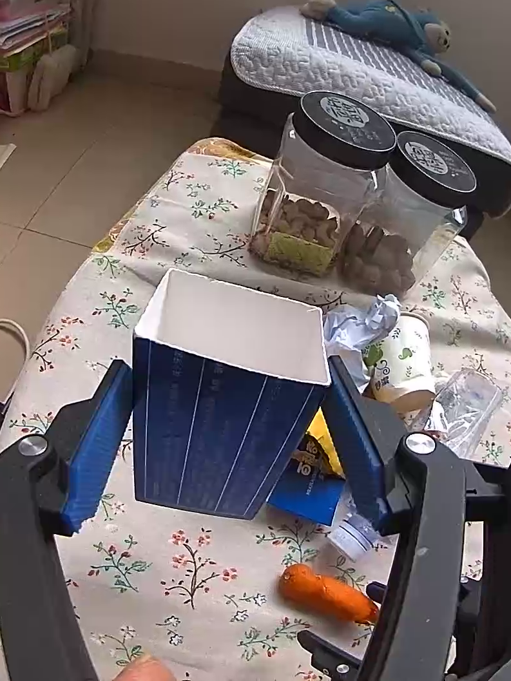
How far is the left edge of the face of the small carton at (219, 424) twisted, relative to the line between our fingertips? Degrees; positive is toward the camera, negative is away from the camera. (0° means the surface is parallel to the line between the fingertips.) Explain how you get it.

Normal (right, down, forward): [-0.02, 0.62, -0.78]
Line between the fingertips: [1.00, 0.00, 0.09]
Result: -5

